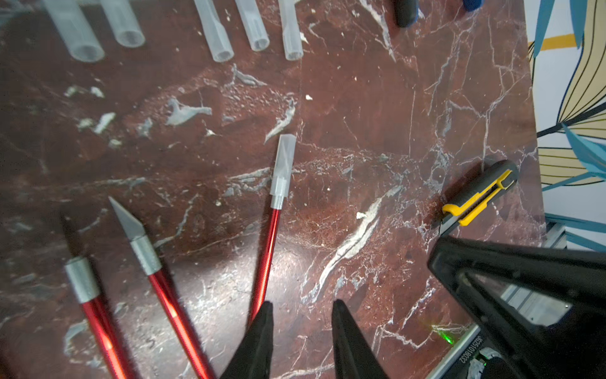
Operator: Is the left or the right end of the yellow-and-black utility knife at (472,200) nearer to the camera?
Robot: Left.
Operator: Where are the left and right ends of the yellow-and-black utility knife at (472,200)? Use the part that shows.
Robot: (436,232) and (515,163)
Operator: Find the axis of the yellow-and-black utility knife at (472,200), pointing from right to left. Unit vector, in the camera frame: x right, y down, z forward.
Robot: (-0.83, 0.46, -0.30)
